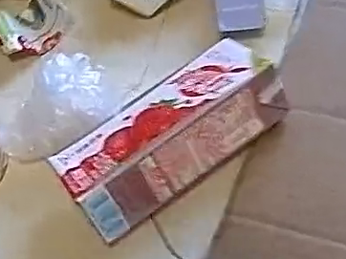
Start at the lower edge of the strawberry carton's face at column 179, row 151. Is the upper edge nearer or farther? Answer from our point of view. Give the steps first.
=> Normal (right, down, forward): [0.48, 0.39, -0.79]
Result: nearer
